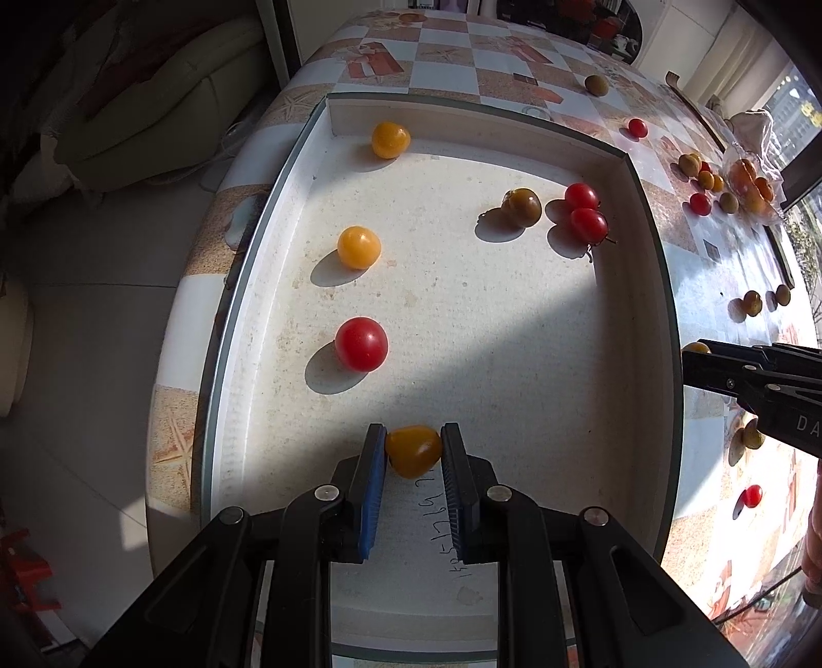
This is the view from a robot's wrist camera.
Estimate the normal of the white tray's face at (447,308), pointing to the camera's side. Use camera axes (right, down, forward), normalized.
[0.03, -0.28, -0.96]
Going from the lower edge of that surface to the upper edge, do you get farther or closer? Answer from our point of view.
Farther
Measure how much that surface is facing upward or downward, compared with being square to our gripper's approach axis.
Up by 29 degrees
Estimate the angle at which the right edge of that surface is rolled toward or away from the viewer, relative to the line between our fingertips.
Away by 1 degree
